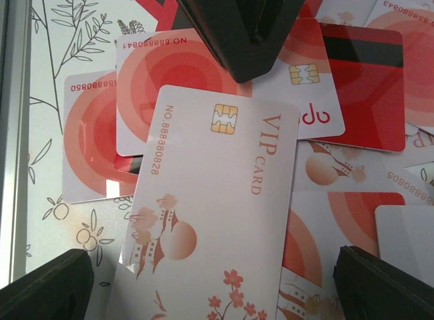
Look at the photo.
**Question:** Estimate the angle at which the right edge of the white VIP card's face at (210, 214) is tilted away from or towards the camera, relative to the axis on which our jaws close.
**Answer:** 1° away

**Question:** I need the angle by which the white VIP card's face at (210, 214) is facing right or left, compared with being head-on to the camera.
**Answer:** 1° left

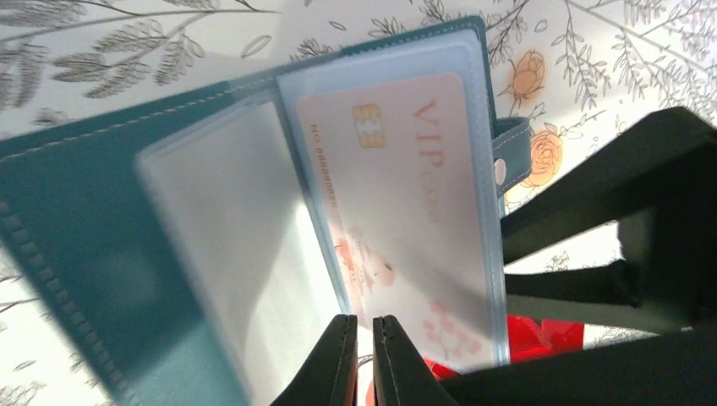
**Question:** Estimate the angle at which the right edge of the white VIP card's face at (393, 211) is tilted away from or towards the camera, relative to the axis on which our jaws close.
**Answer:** 36° towards

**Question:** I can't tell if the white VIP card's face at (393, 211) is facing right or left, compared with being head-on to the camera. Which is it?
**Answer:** left

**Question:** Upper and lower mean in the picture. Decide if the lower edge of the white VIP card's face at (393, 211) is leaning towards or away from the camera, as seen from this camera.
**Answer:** away

